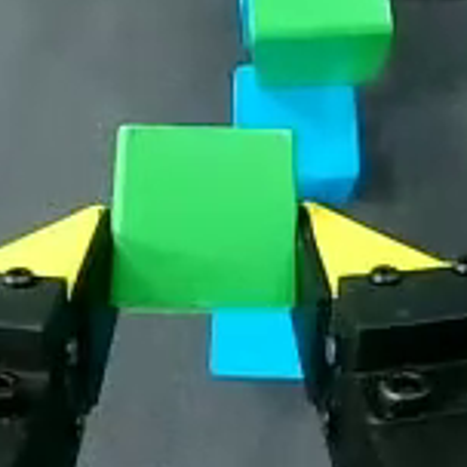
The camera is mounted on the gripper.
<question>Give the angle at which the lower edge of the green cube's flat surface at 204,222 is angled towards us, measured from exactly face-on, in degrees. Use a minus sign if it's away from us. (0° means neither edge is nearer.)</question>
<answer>8</answer>
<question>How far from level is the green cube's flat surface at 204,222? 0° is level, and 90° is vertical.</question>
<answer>7°</answer>
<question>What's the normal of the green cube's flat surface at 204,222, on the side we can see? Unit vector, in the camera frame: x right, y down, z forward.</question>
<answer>x=0.03, y=-0.12, z=-0.99</answer>
